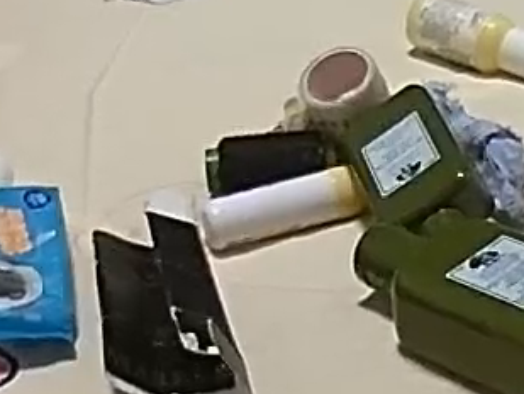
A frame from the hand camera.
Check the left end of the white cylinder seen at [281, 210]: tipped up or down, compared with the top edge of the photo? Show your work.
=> Ends: left [202, 234]; right [361, 187]
Result: down
